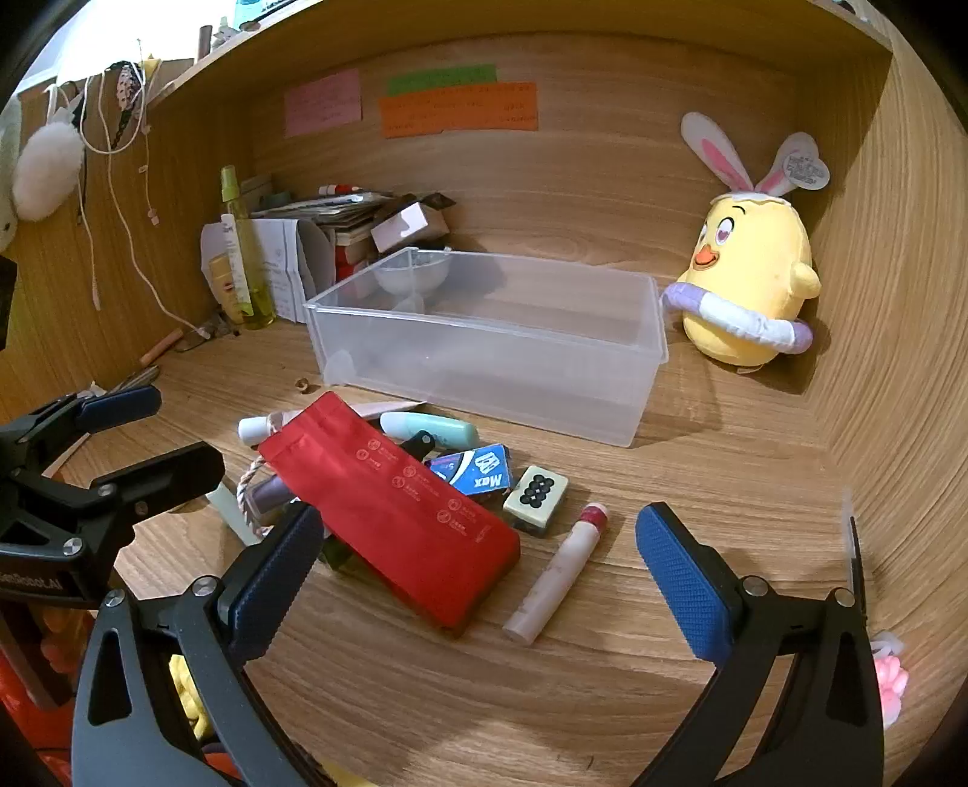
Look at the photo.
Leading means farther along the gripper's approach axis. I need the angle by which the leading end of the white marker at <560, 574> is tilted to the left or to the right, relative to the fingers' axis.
right by 38 degrees
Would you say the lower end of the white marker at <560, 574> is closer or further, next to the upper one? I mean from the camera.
closer
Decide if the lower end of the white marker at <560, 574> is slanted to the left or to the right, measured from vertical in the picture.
left
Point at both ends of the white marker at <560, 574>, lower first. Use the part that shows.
<515, 640> and <602, 504>
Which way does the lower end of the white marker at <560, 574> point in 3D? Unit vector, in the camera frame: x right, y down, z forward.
x=-0.57, y=0.50, z=-0.65
